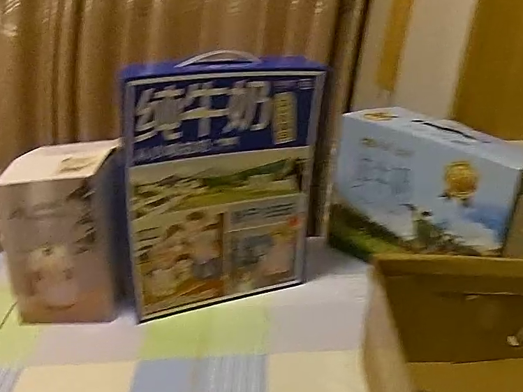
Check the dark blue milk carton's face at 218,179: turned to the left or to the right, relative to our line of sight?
To the right.
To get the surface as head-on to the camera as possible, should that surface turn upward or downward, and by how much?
Turn it 18° upward.
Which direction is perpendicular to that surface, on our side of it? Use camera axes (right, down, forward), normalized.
(0.34, 0.33, -0.88)
